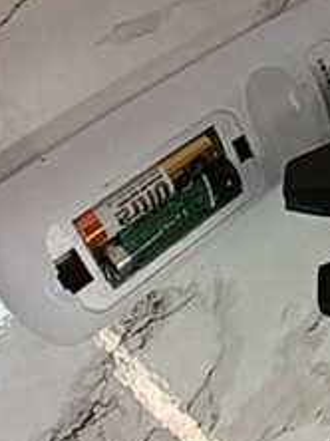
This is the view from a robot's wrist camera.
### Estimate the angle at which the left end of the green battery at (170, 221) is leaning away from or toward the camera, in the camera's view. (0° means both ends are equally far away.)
Toward by 14 degrees

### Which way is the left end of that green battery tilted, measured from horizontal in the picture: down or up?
Down

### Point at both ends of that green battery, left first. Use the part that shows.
(103, 273) and (237, 170)

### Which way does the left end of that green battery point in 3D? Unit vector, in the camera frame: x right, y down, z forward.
(-0.78, 0.58, -0.24)

